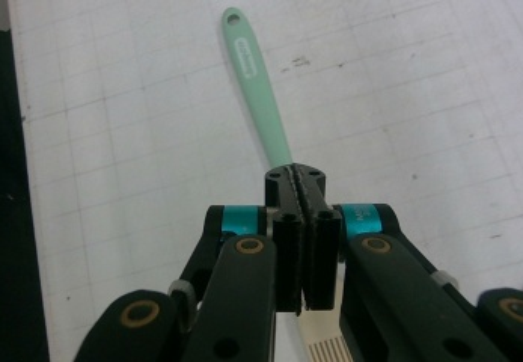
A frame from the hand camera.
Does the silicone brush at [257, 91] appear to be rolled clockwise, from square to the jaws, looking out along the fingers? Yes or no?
no
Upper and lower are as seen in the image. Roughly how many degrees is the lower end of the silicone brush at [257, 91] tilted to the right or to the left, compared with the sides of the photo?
18° right
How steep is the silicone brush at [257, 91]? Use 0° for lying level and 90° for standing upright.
0°
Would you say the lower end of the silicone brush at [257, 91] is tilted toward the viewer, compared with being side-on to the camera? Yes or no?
yes
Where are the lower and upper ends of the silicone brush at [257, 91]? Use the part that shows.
[281, 165] and [229, 8]
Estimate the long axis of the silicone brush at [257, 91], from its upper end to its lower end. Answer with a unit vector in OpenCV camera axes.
[0.29, 0.94, -0.19]
